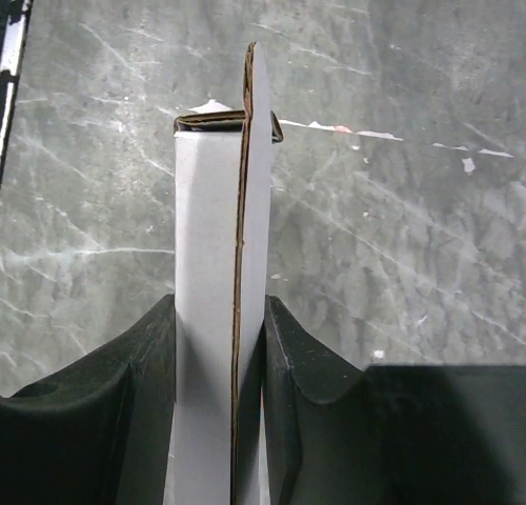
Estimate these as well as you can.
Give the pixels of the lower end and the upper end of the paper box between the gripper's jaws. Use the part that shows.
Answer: (212, 504) and (226, 42)
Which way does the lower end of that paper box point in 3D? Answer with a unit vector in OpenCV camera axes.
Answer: x=-0.04, y=0.99, z=0.15
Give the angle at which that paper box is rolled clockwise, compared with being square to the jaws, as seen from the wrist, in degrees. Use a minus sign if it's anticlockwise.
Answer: 3
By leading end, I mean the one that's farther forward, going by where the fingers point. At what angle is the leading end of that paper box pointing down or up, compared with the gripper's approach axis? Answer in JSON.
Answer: {"direction": "up", "degrees": 49}
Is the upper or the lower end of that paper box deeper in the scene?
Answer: Lower
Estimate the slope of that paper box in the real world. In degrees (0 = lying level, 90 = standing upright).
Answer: 9 deg
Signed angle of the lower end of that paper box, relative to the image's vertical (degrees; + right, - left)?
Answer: -2
